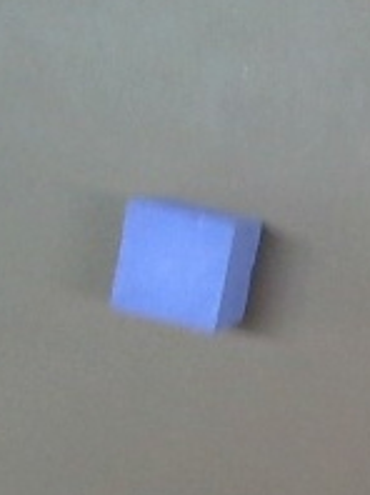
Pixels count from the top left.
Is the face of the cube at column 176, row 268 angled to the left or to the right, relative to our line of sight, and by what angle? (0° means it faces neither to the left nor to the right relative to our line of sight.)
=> 17 degrees to the left.
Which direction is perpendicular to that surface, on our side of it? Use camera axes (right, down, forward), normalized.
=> x=-0.29, y=0.05, z=-0.96
